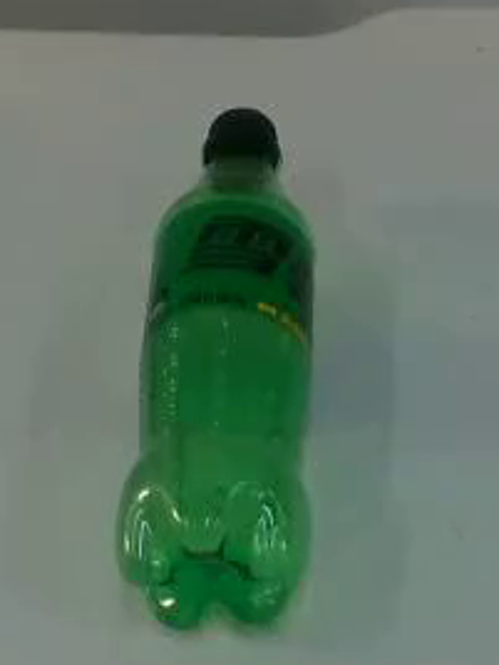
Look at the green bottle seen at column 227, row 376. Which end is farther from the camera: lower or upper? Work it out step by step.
Ends: lower column 217, row 628; upper column 238, row 109
Axis, upper to lower (right, down, forward): x=-0.02, y=0.72, z=-0.69
Result: the upper end
